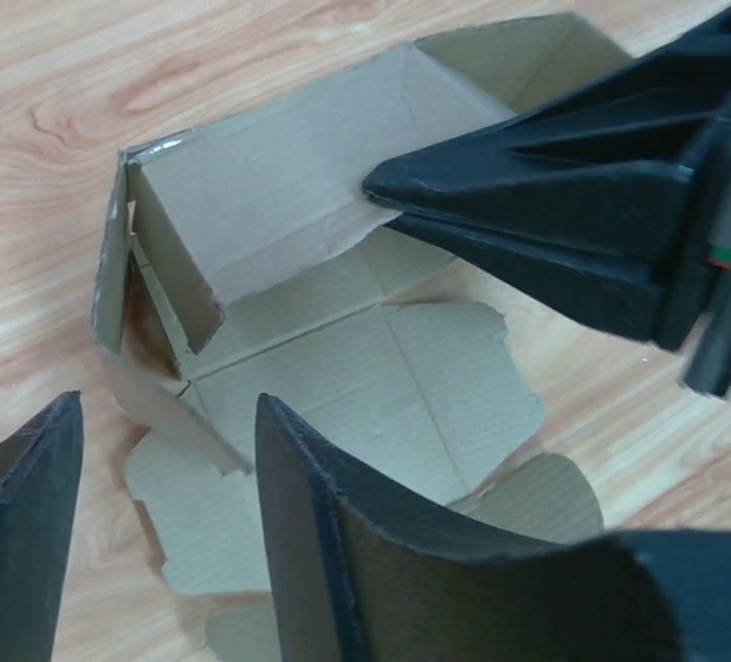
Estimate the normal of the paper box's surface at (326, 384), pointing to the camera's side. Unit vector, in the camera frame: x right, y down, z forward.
[0.39, -0.16, -0.91]

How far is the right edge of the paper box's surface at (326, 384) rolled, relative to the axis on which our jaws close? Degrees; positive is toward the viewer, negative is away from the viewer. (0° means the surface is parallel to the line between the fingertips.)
-5

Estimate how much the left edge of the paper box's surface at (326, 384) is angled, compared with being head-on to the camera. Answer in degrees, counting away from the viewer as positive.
-20

